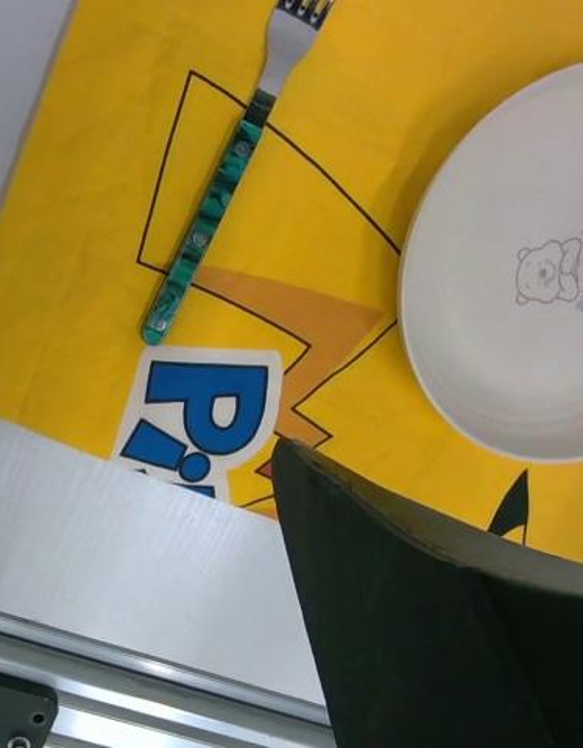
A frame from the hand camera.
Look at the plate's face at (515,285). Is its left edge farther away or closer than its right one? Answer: closer
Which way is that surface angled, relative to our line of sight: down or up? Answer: down
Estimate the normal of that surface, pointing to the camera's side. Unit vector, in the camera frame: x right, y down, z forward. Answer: [0.40, 0.24, -0.89]
